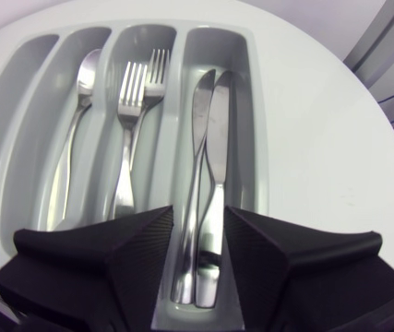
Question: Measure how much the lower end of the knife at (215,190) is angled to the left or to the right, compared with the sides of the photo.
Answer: Left by 4°.

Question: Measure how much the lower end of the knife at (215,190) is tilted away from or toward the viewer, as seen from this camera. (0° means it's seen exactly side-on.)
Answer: Toward by 20°.

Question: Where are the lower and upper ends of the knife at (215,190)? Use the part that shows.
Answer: (206,307) and (220,70)

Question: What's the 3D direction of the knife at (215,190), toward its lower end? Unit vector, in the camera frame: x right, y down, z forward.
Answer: [-0.08, 0.93, -0.34]

